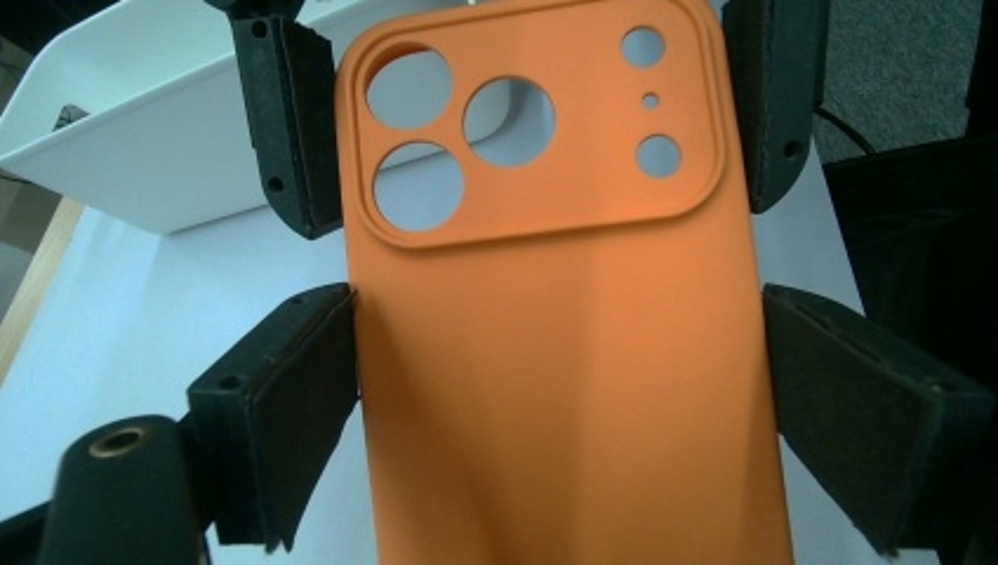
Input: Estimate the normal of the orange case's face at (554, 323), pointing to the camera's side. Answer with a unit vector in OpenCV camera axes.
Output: [-0.09, -0.05, -0.99]
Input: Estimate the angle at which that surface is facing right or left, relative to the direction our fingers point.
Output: left by 5°
